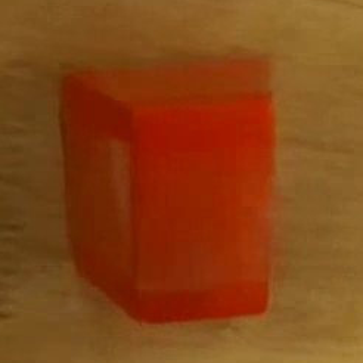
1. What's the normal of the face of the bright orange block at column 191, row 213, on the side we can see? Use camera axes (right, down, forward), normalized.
(0.29, 0.31, -0.91)
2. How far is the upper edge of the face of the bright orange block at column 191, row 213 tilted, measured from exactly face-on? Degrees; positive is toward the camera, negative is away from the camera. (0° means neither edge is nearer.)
20
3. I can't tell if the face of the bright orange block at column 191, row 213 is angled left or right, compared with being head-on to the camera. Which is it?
Right.
